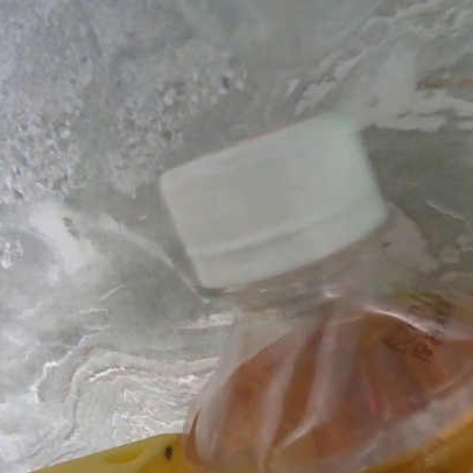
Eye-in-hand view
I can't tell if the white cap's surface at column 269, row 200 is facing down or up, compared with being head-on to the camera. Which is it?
down

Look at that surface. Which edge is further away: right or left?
left

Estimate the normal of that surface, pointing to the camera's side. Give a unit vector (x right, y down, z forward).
(-0.36, 0.27, -0.89)

